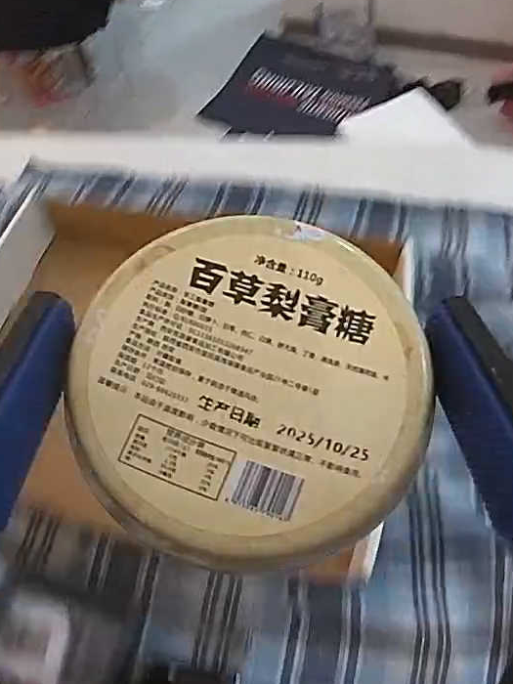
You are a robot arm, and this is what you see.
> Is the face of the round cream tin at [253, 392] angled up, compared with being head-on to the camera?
Yep
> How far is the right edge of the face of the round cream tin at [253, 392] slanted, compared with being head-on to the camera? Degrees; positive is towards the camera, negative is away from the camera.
-2
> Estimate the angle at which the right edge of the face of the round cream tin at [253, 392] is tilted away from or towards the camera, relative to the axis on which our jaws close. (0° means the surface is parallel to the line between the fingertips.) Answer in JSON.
{"direction": "away", "degrees": 1}
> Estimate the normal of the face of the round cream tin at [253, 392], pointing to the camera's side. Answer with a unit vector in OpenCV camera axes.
[0.03, -0.31, -0.95]
